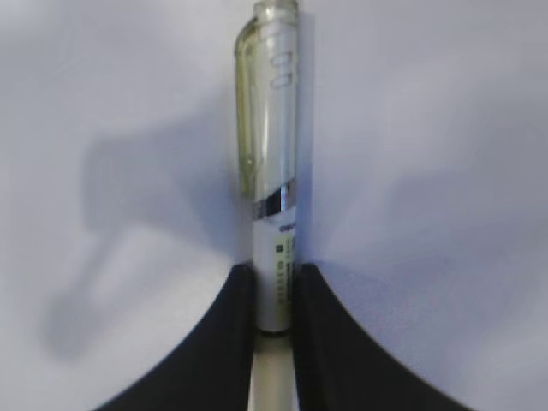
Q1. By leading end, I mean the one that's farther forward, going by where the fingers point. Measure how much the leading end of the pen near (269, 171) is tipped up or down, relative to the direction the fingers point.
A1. up by 75 degrees

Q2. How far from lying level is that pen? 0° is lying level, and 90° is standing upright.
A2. 2 degrees

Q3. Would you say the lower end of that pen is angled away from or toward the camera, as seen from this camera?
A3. away from the camera

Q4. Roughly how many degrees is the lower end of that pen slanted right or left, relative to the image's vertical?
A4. right by 2 degrees

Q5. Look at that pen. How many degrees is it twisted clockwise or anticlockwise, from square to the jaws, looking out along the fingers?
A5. anticlockwise by 2 degrees

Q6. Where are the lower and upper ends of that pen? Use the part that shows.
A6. (276, 335) and (263, 0)

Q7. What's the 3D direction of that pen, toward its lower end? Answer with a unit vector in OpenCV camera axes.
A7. [0.04, 0.98, 0.20]

